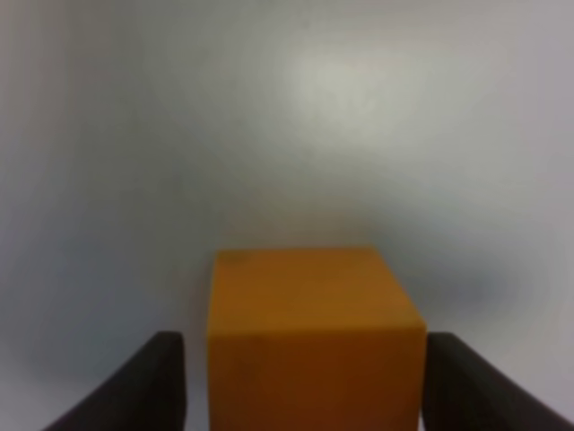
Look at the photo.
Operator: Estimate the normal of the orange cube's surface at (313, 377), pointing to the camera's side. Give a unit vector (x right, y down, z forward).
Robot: x=0.14, y=0.21, z=-0.97
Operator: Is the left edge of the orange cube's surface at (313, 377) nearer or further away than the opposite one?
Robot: Nearer
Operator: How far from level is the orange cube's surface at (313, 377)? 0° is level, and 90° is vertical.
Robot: 9°
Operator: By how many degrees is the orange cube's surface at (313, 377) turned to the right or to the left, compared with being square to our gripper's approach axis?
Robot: To the right by 9°
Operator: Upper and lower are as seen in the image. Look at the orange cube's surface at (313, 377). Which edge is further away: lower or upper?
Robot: The lower edge
